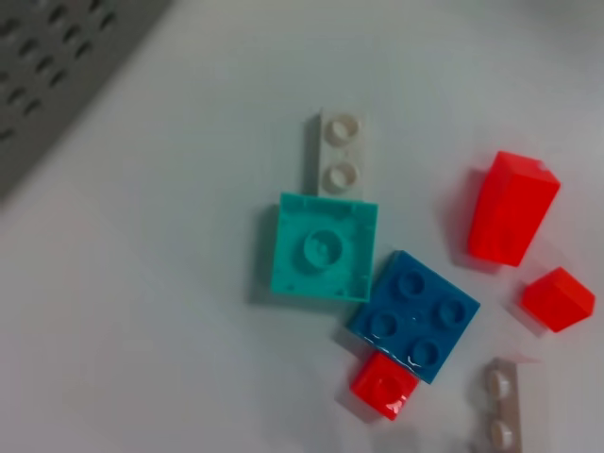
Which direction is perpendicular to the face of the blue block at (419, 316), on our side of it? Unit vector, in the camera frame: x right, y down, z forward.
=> x=0.06, y=-0.09, z=-0.99
